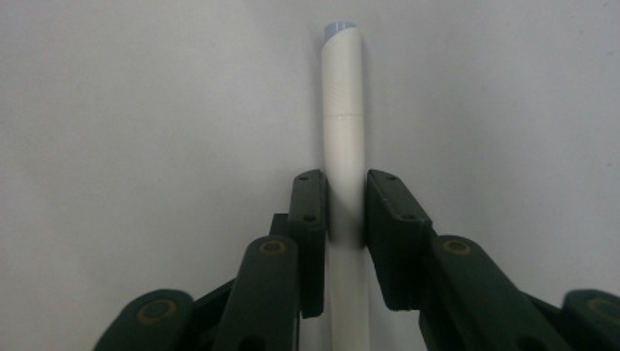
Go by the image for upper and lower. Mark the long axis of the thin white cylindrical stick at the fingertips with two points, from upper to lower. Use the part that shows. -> x=339, y=22 and x=350, y=350
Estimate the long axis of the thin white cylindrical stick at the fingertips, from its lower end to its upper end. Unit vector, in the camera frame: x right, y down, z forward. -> (-0.04, -0.99, -0.10)
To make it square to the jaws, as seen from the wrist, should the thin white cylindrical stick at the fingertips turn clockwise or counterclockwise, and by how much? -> turn it 3 degrees CW
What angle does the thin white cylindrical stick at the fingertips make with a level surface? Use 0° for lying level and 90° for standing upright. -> 1 degree
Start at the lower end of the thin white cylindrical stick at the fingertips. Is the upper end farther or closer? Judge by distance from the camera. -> closer
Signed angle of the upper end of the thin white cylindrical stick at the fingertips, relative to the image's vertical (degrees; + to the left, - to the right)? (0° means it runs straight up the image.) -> 2
